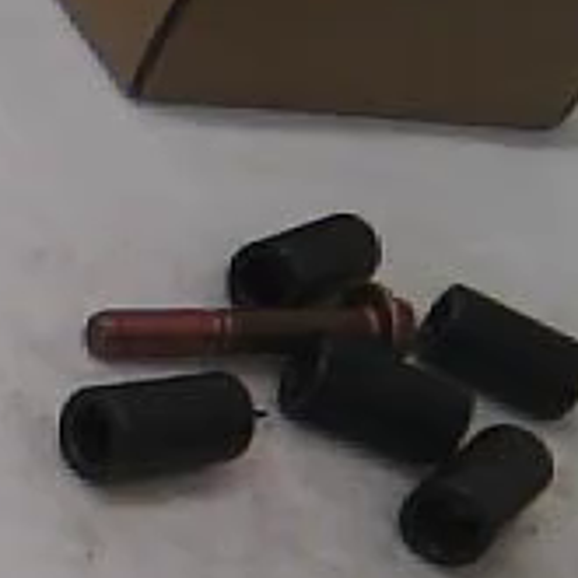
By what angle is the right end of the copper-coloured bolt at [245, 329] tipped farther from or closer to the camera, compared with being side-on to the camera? Farther by 37 degrees
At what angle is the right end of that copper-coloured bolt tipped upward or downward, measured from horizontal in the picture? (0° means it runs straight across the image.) Up by 5 degrees
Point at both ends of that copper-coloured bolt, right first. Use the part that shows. [415, 314] and [85, 343]
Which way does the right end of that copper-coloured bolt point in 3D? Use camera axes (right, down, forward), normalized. (0.78, -0.04, 0.62)
